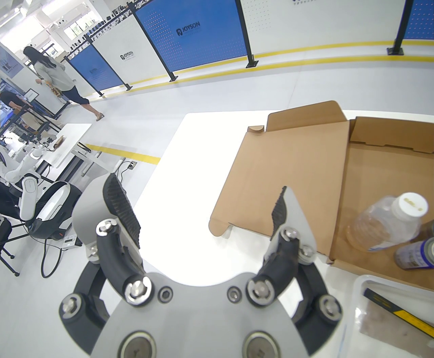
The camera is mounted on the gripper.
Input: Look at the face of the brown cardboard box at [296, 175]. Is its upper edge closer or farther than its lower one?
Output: Farther
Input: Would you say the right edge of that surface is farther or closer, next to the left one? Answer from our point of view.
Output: Closer
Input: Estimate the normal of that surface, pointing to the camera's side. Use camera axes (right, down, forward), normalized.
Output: (-0.57, -0.47, -0.67)
